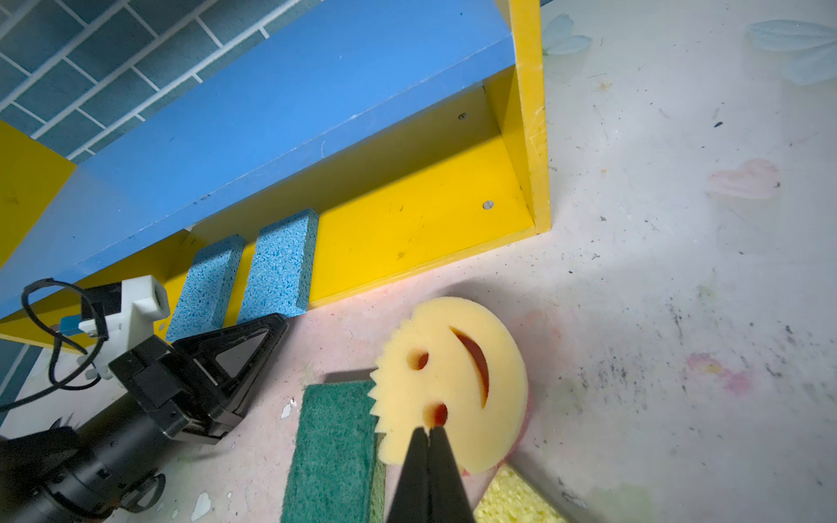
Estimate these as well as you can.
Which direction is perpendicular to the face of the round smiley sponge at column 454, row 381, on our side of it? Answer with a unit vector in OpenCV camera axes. (-0.40, -0.49, -0.77)
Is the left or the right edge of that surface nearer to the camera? right
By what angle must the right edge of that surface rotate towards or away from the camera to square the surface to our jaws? turn it 23 degrees away from the camera
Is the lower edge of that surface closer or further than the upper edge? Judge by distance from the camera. closer
